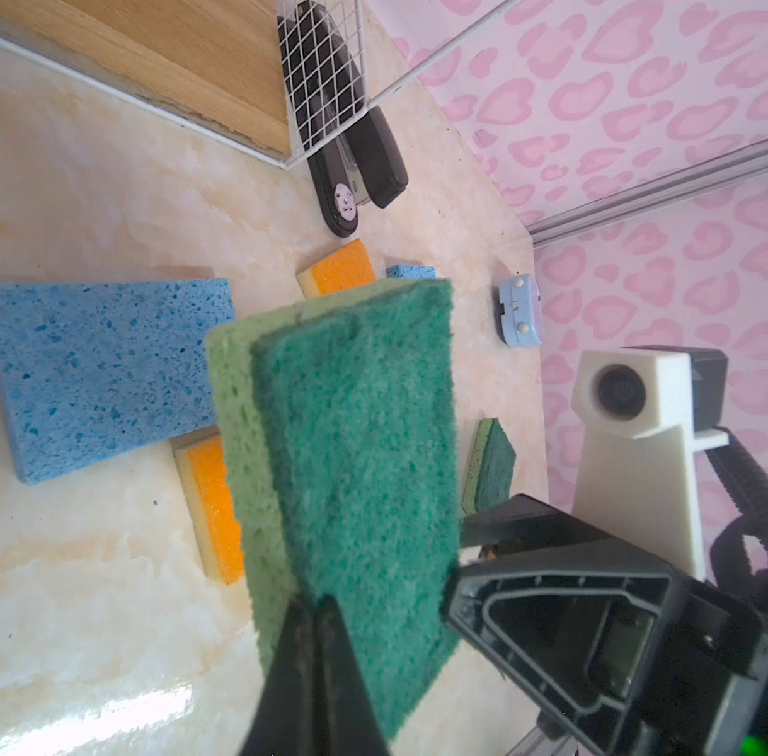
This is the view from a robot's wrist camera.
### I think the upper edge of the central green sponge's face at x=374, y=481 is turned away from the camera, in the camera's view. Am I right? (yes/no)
No.

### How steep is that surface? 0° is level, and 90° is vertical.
12 deg.

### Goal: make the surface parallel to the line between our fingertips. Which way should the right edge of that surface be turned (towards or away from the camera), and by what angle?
Turn it 46 deg towards the camera.

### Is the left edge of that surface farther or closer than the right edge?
Closer.

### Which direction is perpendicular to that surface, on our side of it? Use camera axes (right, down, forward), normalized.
[0.83, 0.08, -0.54]

